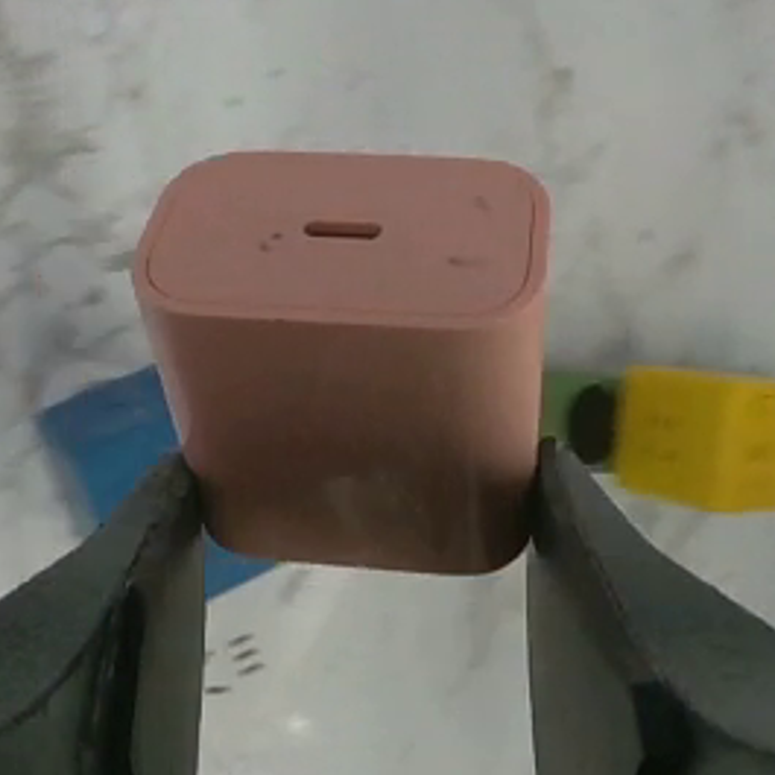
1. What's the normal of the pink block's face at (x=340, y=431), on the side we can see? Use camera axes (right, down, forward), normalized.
x=-0.15, y=0.75, z=-0.65
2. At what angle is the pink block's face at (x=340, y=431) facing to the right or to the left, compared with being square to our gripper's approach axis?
9 degrees left.
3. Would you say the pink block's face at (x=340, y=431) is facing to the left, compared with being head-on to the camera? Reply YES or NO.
YES
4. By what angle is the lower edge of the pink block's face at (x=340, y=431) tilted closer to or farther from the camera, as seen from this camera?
52 degrees farther.
